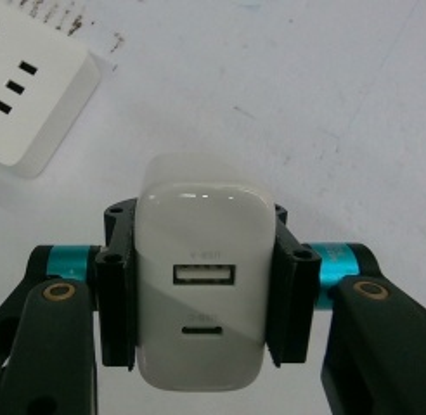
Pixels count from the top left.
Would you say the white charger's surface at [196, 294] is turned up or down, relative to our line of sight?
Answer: down
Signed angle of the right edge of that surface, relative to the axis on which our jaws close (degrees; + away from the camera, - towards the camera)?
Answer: 0
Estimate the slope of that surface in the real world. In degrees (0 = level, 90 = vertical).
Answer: 25 deg
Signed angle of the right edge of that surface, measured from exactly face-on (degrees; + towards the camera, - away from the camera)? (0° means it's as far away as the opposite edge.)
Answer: -7
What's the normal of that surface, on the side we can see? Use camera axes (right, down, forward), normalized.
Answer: x=0.15, y=0.25, z=-0.96
